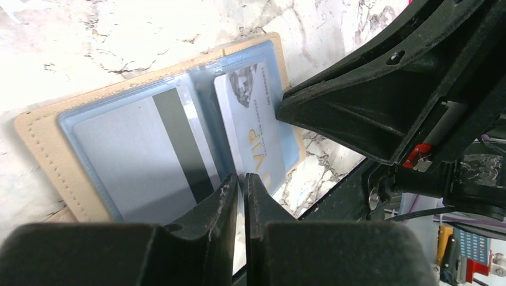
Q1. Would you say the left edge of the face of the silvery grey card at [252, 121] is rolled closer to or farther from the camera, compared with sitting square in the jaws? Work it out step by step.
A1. Normal (right, down, forward): (0.72, 0.06, -0.69)
Line between the fingertips: (1.00, 0.00, 0.00)
Result: Closer

